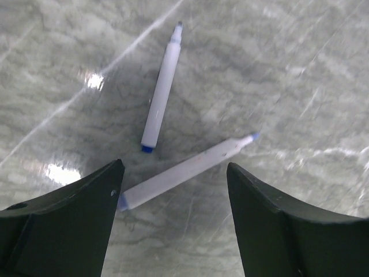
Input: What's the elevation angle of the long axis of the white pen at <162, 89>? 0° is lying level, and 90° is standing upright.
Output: 1 degree
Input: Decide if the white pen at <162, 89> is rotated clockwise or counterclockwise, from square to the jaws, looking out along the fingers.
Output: clockwise
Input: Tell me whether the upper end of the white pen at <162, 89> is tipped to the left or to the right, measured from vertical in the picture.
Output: to the right
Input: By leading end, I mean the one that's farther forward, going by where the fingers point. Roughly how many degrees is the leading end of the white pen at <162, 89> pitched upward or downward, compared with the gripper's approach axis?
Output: upward by 46 degrees
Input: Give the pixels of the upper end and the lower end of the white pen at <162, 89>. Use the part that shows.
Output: <180, 21> and <146, 152>
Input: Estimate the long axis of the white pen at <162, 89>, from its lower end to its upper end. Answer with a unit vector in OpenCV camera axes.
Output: [0.27, -0.96, -0.10]
